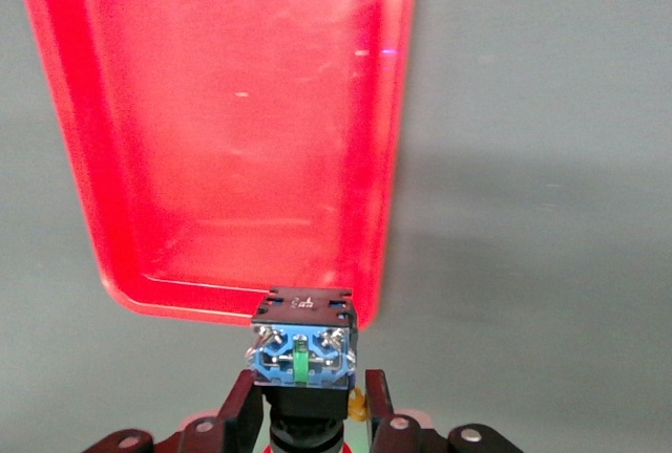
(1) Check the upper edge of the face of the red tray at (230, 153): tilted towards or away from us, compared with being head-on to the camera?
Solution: towards
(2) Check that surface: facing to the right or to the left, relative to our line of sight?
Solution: left
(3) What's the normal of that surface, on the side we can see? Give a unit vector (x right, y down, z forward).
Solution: [-0.12, 0.40, -0.91]
